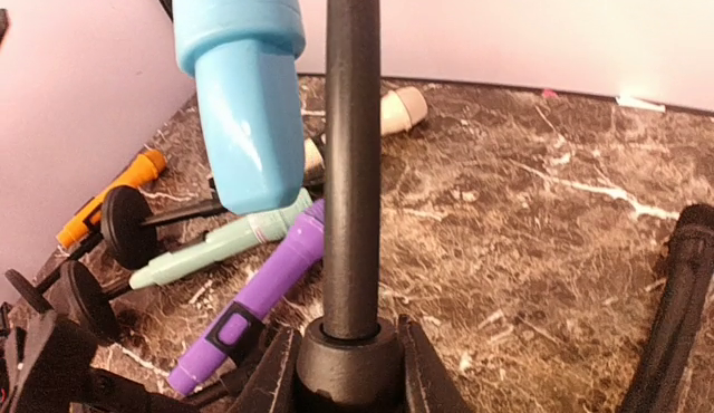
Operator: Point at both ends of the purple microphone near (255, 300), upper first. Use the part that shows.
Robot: (333, 208) and (176, 390)
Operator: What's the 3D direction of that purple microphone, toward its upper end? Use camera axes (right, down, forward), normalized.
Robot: x=0.57, y=-0.72, z=0.41
